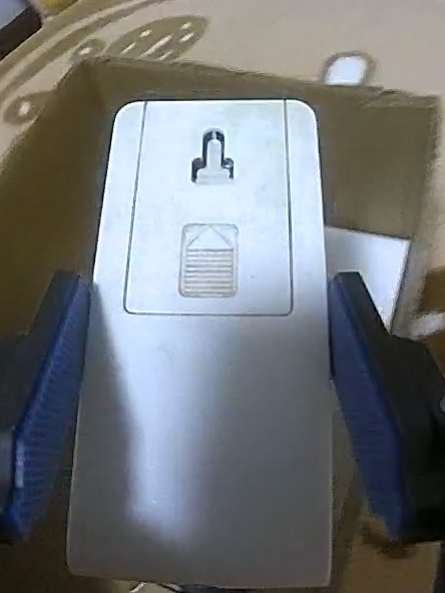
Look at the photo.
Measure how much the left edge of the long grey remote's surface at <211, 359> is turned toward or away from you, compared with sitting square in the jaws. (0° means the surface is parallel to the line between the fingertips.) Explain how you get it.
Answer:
Normal (right, down, forward): x=-0.05, y=-0.33, z=-0.94
Line between the fingertips: x=1.00, y=0.00, z=0.03
Result: 5 deg away from me
